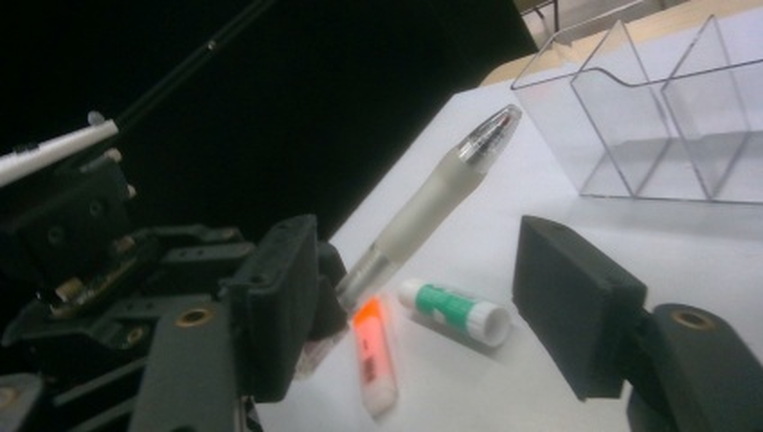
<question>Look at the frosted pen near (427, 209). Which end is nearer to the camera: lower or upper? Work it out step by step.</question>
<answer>Ends: upper (517, 108); lower (342, 305)
Axis, lower to upper (right, down, forward): (0.56, -0.68, -0.47)
Result: Upper.</answer>
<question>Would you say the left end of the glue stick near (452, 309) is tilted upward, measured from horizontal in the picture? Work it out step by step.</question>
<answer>Ends: left (399, 287); right (508, 332)
Result: Yes.</answer>
